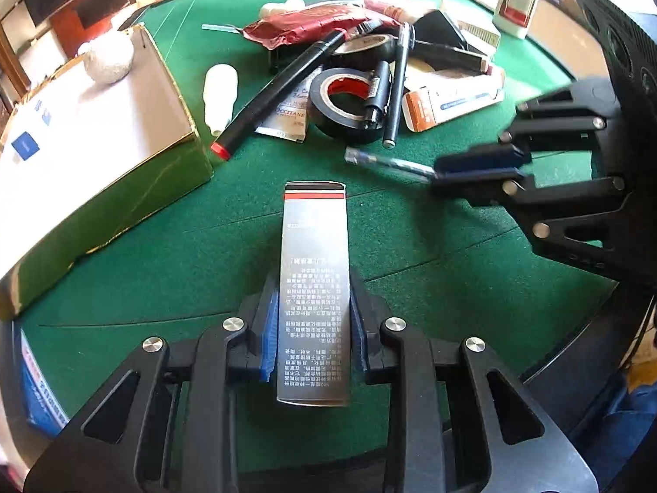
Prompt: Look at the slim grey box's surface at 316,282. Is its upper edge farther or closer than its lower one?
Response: Farther.

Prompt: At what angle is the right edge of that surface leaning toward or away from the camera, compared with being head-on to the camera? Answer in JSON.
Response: {"direction": "toward", "degrees": 5}

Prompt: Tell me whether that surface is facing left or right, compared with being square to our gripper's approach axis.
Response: Left.

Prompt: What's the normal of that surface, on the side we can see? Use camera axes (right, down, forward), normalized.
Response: (-0.04, -0.37, -0.93)

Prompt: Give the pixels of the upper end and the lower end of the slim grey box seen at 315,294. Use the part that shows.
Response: 316,181 and 314,407

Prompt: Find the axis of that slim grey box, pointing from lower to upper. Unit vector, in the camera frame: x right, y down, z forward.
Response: (-0.01, -0.94, 0.35)

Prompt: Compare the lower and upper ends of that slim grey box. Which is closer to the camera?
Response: The lower end.

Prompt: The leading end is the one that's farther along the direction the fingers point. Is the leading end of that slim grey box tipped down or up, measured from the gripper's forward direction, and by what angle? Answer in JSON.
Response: {"direction": "up", "degrees": 47}

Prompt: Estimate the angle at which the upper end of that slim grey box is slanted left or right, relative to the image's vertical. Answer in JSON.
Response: {"direction": "none", "degrees": 0}

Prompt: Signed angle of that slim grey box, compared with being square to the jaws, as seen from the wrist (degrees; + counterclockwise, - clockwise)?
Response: -1

